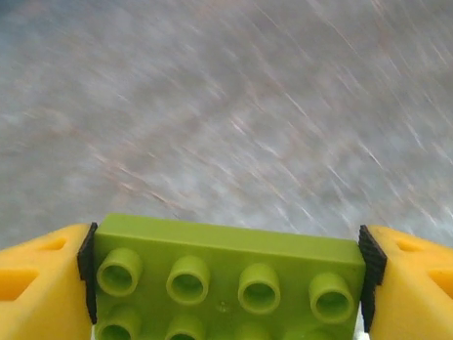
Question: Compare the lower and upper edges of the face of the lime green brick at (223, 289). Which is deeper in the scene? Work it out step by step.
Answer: Normal (right, down, forward): x=-0.08, y=0.32, z=-0.94
Result: Lower

